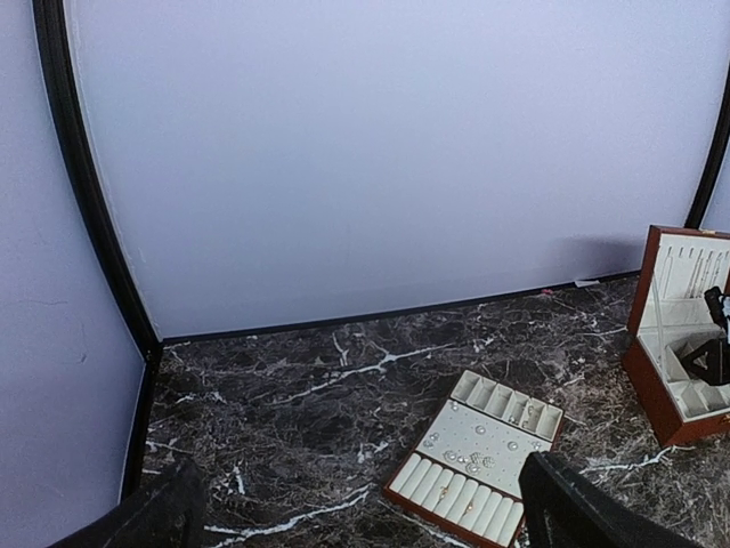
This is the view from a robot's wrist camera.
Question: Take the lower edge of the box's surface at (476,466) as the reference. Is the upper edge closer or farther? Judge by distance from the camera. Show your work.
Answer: Normal (right, down, forward): [0.00, -0.81, -0.59]
Result: Farther

